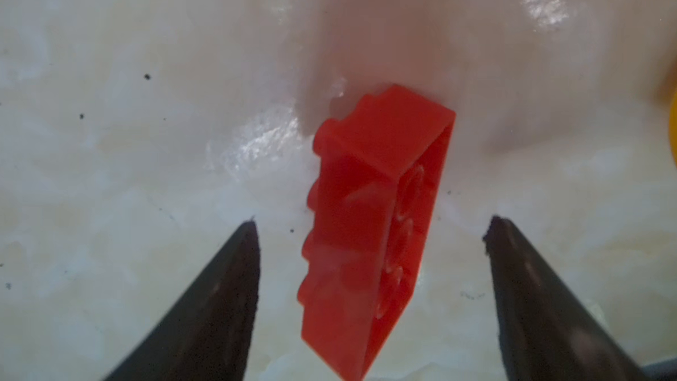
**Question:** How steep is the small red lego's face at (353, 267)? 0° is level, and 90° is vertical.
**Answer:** 25°.

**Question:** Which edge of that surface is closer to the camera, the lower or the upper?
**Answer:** The upper edge.

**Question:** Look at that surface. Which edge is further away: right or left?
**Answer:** The left edge.

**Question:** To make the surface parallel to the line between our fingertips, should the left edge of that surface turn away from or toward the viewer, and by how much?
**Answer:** Turn it 28° toward the viewer.

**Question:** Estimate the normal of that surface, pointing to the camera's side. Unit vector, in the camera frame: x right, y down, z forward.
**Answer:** x=-0.53, y=0.50, z=-0.69

